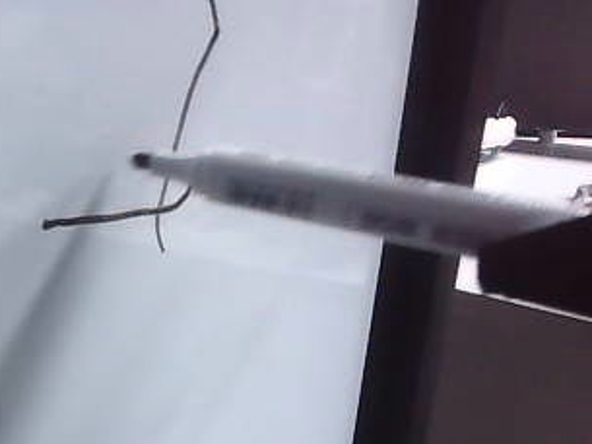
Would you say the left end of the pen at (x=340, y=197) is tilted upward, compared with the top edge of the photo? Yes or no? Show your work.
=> Ends: left (x=133, y=157); right (x=575, y=244)
Result: Yes.
